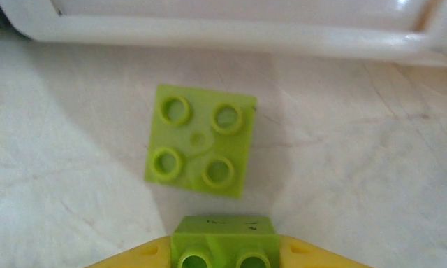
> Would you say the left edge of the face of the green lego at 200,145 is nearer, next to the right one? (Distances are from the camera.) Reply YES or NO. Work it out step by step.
Normal (right, down, forward): x=-0.12, y=-0.02, z=-0.99
Result: NO
